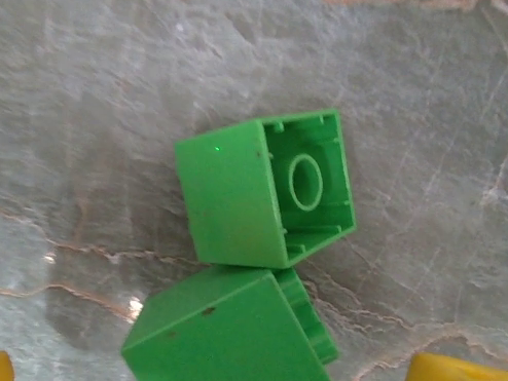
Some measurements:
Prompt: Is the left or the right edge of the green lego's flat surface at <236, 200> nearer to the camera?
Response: Right.

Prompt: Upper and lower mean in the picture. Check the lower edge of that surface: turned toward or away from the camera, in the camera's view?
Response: Away.

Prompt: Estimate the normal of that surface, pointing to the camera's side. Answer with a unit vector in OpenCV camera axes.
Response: x=-0.64, y=0.20, z=-0.75

